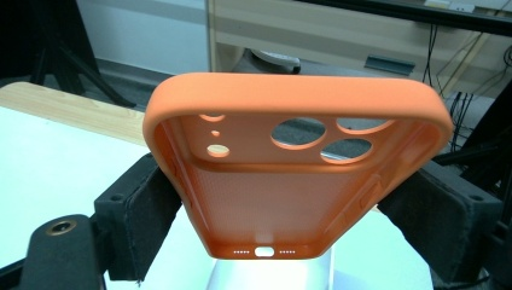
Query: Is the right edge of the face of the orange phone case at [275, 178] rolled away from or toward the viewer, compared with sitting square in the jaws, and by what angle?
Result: 0 deg
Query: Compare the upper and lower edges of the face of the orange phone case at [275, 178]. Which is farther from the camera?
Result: the lower edge
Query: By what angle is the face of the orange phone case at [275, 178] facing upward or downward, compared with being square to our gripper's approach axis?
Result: 36 deg downward
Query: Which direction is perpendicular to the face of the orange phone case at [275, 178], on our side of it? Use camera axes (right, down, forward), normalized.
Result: [-0.01, 0.80, -0.60]
